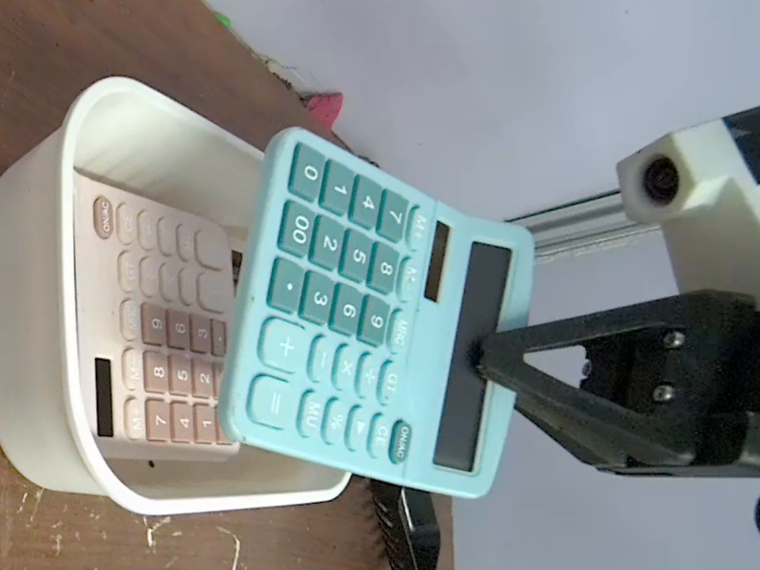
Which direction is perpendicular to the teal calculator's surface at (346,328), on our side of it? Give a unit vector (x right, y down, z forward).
x=0.77, y=-0.06, z=-0.64
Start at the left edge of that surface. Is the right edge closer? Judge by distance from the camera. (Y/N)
N
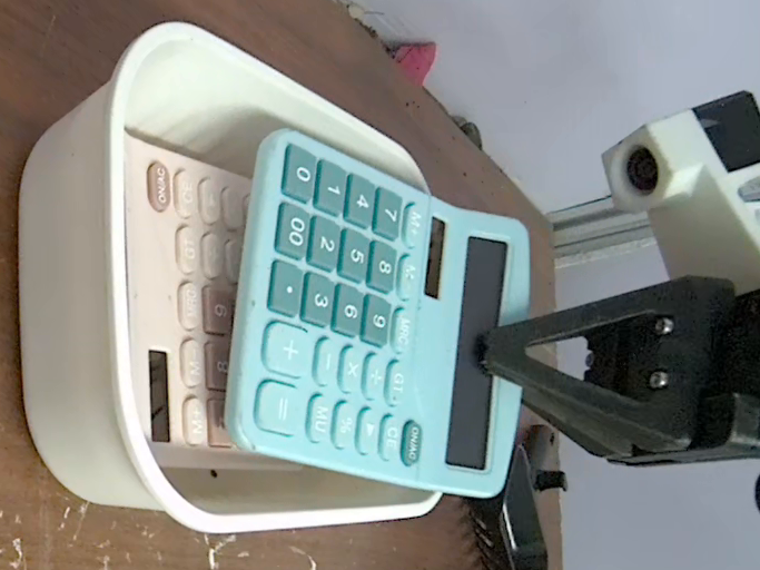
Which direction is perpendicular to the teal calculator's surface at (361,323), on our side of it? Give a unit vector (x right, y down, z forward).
x=0.76, y=-0.12, z=-0.64
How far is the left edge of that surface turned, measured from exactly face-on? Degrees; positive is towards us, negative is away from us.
49
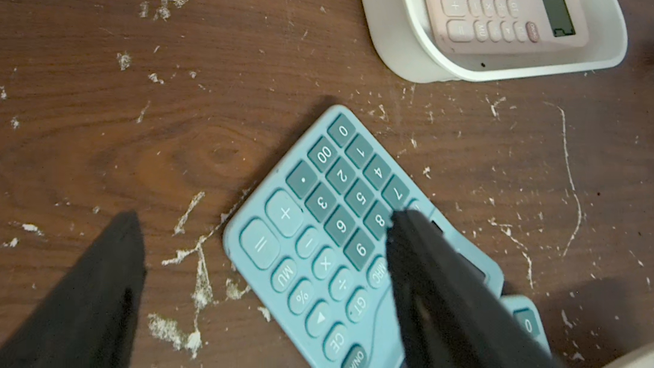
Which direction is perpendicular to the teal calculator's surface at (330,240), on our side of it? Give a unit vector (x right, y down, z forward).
x=0.40, y=-0.12, z=-0.91
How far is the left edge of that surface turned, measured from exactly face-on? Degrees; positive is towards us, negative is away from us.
24
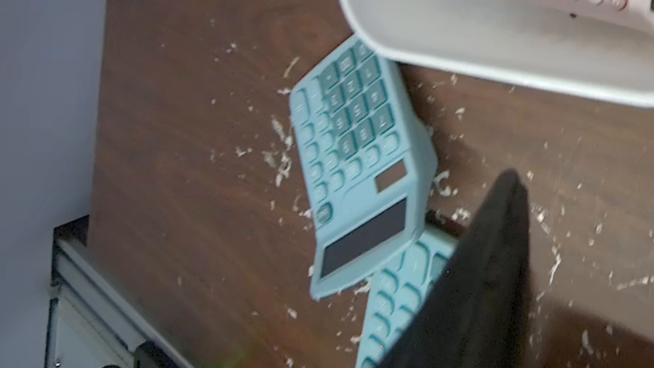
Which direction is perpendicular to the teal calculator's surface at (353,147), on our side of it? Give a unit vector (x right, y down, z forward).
x=-0.81, y=0.21, z=-0.54
